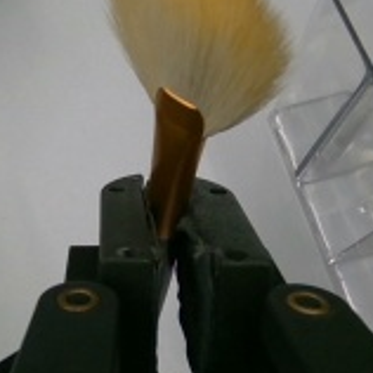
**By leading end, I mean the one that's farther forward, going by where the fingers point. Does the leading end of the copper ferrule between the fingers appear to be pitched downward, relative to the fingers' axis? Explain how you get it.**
Ends: lower x=162, y=239; upper x=187, y=91
Axis, upper to lower (right, down, forward): [-0.15, 0.80, 0.58]
Fingers: [-0.14, -0.32, 0.94]
Result: Yes

